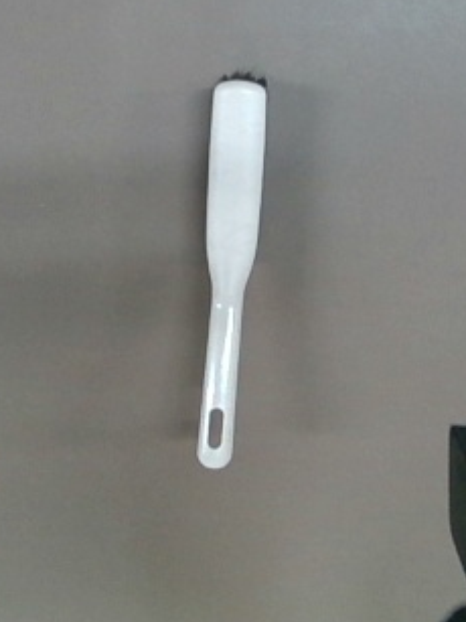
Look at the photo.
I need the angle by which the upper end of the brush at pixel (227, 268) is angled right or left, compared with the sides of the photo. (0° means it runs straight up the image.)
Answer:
4° right.
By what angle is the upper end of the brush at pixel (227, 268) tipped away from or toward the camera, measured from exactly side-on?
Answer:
11° toward the camera.
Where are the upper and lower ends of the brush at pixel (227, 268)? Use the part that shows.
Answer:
(239, 79) and (215, 469)
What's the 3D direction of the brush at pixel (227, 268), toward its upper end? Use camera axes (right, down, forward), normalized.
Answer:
x=0.06, y=-0.97, z=-0.24
